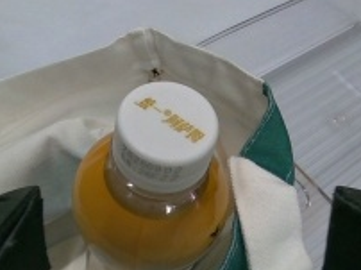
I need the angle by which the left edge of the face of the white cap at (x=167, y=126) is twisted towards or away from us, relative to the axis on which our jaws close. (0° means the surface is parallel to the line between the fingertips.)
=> towards by 5 degrees
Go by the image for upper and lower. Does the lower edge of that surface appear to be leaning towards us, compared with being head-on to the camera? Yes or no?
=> yes
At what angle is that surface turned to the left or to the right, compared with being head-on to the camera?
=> right by 9 degrees
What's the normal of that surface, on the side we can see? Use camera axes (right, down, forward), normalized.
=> (0.16, -0.55, -0.82)
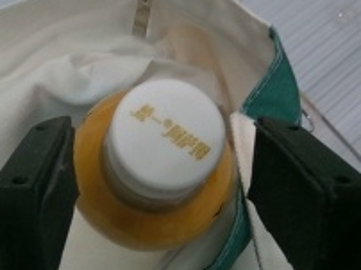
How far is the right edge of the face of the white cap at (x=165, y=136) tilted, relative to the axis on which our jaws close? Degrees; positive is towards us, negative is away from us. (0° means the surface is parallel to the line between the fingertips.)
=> -2
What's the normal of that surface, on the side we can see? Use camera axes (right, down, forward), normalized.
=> (0.16, -0.22, -0.96)
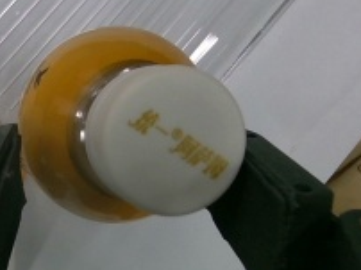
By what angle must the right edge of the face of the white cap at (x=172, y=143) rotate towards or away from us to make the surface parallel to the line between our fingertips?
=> turn it towards us by 8 degrees
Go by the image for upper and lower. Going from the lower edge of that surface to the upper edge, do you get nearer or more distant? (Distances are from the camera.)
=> nearer
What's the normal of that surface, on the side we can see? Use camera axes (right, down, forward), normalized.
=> (0.39, 0.16, -0.91)
